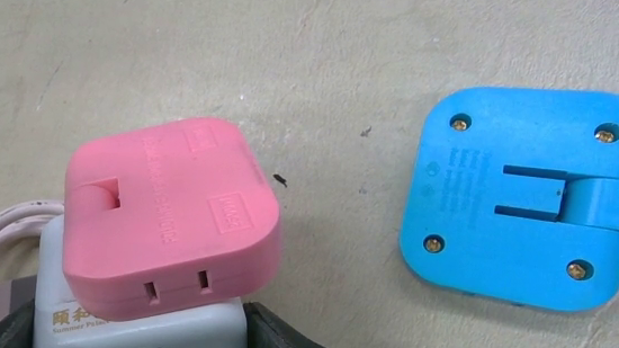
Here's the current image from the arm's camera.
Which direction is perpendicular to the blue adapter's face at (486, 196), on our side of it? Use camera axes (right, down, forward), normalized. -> [-0.18, -0.29, -0.94]
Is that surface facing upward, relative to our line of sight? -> yes
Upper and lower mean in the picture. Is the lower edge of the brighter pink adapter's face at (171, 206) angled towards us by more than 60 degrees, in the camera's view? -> no
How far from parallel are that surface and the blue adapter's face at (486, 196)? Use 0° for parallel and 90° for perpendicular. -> 34 degrees
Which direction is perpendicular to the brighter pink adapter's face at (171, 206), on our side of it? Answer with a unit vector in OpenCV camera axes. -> [0.01, -0.76, -0.65]
